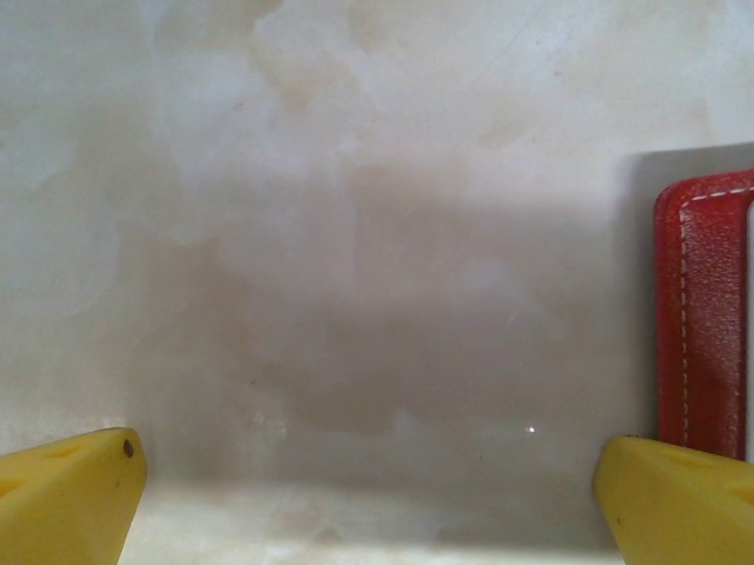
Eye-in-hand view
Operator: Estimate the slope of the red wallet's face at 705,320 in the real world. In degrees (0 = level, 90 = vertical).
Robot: 17°
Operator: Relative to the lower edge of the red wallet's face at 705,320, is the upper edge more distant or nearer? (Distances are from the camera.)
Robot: nearer
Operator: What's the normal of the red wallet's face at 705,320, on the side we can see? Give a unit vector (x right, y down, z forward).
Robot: x=-0.33, y=0.20, z=-0.92
